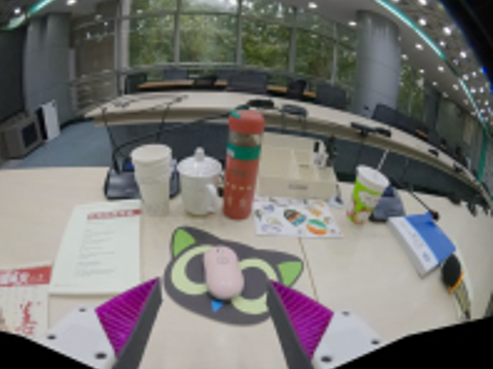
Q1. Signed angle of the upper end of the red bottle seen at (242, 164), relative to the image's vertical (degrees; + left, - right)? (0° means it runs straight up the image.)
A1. -6

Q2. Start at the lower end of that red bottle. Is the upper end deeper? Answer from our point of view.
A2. No

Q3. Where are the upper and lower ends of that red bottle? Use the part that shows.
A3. (246, 110) and (236, 218)

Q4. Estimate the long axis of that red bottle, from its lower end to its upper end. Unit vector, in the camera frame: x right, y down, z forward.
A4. (0.11, -0.89, -0.44)

